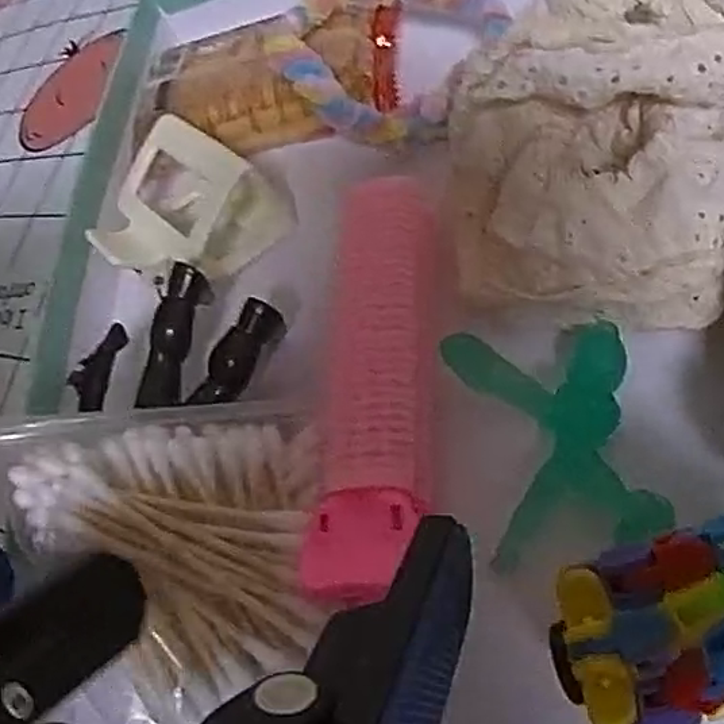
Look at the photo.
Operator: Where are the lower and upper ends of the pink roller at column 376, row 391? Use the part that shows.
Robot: column 367, row 607 and column 396, row 176
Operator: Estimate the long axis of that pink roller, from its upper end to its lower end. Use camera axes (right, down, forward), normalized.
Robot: (-0.08, 0.89, -0.45)
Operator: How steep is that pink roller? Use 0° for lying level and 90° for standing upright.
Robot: 2 degrees
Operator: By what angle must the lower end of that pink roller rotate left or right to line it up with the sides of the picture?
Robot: turn it right by 4 degrees
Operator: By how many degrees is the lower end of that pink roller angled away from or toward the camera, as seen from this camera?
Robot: toward the camera by 27 degrees
